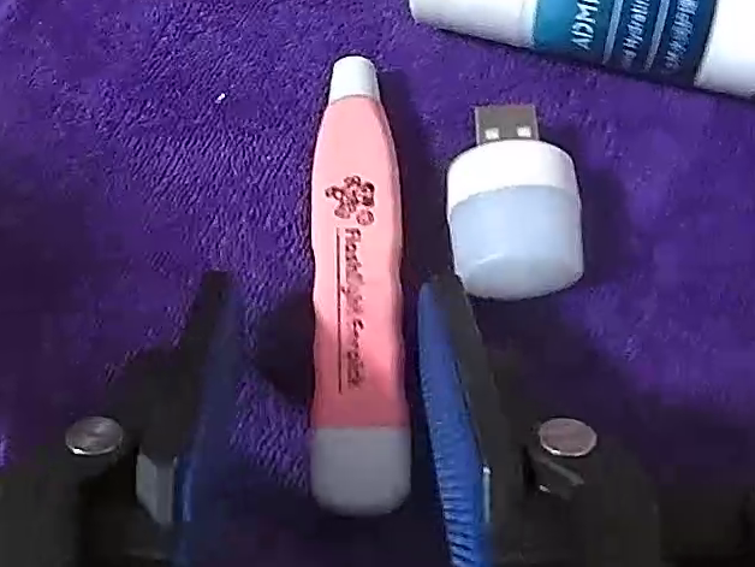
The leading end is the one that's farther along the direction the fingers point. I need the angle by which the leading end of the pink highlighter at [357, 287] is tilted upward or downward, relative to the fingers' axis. 41 deg up.
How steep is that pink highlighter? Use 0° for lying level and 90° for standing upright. 0 deg.
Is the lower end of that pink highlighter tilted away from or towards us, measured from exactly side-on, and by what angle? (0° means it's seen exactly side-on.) 23 deg towards.
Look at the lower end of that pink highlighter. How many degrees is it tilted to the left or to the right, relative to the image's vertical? 0 deg.
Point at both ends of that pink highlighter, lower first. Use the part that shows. [357, 516] and [355, 57]
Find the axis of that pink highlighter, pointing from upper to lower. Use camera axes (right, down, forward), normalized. x=0.02, y=0.93, z=-0.36
